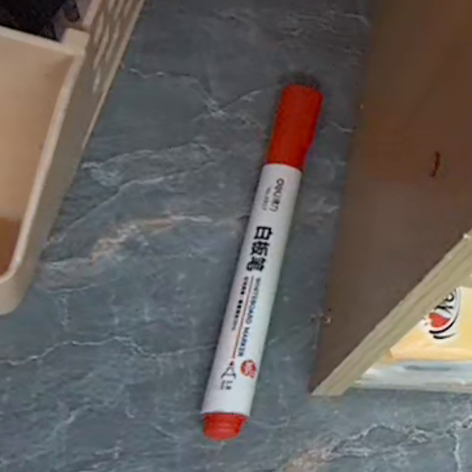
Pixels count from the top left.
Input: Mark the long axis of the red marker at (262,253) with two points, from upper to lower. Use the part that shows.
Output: (303,81) and (216,441)
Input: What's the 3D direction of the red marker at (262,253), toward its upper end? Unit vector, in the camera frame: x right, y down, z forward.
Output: x=0.19, y=-0.93, z=0.32
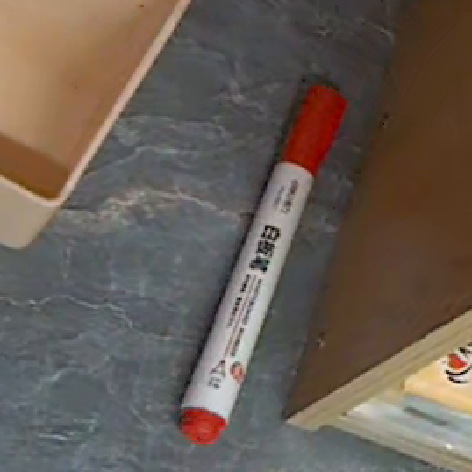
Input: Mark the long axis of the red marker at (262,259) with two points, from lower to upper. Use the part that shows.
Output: (193,441) and (327,85)
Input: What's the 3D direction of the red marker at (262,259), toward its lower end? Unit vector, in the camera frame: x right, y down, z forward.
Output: x=-0.32, y=0.84, z=-0.44
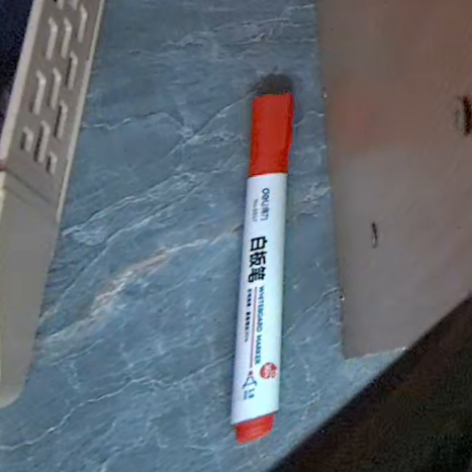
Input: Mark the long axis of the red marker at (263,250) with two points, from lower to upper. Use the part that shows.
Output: (251,440) and (274,81)
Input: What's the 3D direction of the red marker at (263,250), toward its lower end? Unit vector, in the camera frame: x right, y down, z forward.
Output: x=0.04, y=0.99, z=-0.14
